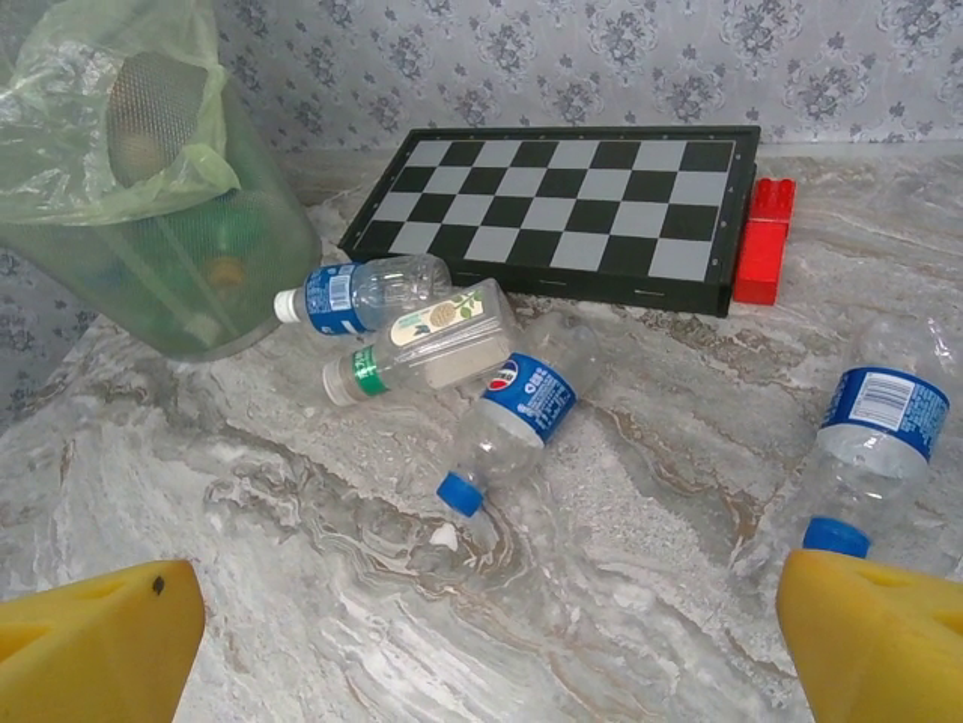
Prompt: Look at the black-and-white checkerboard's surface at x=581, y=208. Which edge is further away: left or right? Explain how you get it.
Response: Normal (right, down, forward): [-0.27, -0.55, -0.79]
Result: left

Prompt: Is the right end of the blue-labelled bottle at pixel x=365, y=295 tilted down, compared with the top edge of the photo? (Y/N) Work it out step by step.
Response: Ends: right x=450, y=276; left x=276, y=315
Result: N

